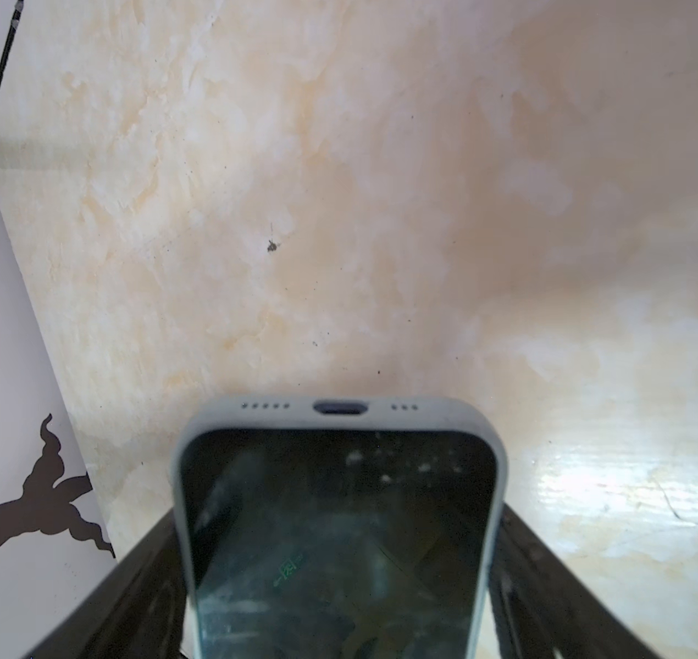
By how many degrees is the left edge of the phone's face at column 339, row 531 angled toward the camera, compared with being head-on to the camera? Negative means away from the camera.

4

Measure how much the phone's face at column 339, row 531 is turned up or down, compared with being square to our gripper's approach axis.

9 degrees up

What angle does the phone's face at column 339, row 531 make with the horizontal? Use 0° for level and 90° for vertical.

39 degrees

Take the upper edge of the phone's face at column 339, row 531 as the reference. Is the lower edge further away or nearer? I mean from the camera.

further away

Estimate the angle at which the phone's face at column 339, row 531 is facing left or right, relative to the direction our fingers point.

2 degrees right

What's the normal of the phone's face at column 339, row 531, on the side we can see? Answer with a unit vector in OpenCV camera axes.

(0.07, 0.34, -0.94)

